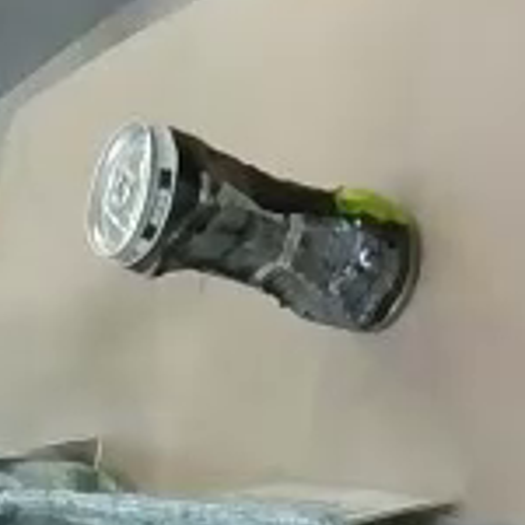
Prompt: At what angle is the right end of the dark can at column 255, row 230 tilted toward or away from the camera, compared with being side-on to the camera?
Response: 30° away from the camera.

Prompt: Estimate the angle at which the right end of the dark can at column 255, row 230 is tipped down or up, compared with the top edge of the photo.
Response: 17° down.

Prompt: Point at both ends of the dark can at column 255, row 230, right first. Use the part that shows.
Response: column 415, row 283 and column 94, row 182

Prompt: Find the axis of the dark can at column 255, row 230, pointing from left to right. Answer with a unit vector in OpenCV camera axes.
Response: x=0.83, y=0.25, z=0.50

